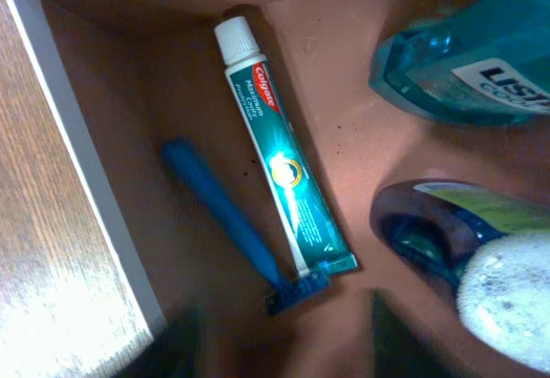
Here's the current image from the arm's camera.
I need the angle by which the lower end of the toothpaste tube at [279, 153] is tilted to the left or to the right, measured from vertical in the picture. to the right by 22°
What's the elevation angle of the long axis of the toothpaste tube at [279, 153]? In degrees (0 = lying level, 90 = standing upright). 4°
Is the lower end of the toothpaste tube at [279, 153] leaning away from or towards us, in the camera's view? away from us
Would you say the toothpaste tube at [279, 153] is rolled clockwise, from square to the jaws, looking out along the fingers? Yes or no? no
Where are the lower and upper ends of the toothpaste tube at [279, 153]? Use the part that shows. [329, 277] and [226, 21]
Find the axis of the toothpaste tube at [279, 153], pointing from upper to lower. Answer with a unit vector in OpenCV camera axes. x=0.37, y=0.89, z=0.27
